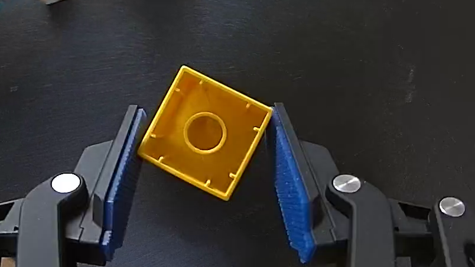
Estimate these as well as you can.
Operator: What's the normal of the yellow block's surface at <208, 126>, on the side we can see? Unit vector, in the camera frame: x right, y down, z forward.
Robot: [0.04, 0.05, -1.00]
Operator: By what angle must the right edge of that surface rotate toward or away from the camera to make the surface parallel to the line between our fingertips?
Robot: Turn it away from the camera by 3 deg
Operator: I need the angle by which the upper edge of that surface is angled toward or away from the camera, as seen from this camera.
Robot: Toward by 2 deg
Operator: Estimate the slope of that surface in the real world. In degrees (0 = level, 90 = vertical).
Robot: 13 deg
